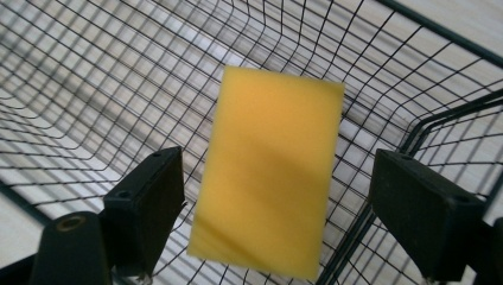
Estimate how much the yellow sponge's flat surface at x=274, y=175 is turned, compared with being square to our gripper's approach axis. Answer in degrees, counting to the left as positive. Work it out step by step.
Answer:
Normal (right, down, forward): (-0.05, -0.16, -0.99)
Fingers: (-0.01, -0.29, 0.96)
Result: 4
